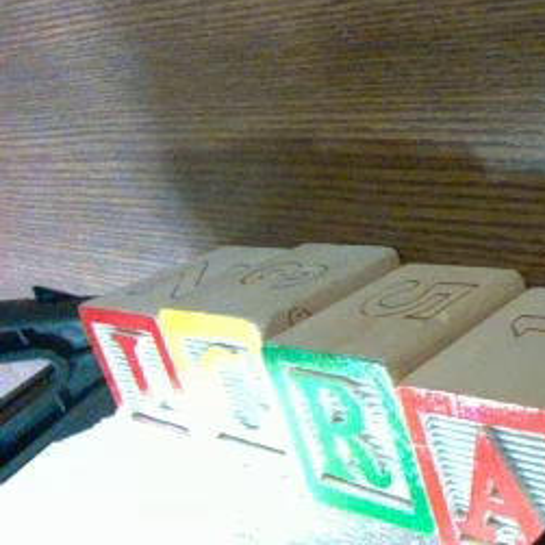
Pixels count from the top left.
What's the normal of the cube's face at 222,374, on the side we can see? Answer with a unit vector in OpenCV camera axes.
[-0.81, 0.36, -0.47]

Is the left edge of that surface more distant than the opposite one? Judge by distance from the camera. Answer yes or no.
yes

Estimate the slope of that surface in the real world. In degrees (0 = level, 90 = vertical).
2 deg

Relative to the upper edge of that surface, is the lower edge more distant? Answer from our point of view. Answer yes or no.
yes

